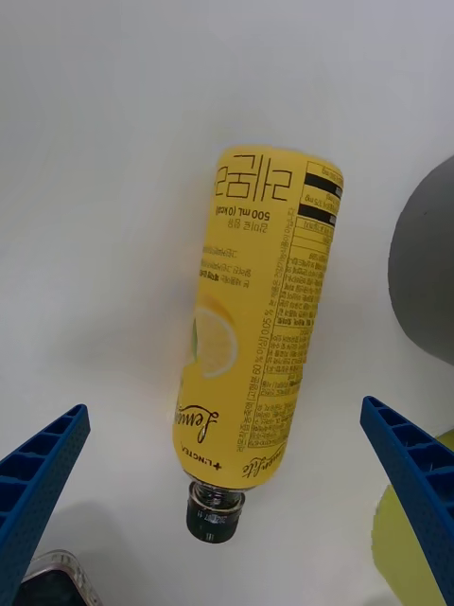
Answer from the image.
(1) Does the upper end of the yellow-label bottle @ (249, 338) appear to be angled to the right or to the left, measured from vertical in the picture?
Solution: Right.
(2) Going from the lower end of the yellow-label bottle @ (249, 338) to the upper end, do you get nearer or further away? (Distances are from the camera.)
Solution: Nearer.
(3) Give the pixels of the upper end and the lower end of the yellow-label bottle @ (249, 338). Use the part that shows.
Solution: (286, 149) and (210, 542)
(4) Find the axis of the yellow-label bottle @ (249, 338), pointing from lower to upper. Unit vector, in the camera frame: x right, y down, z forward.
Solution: [0.18, -0.97, -0.14]
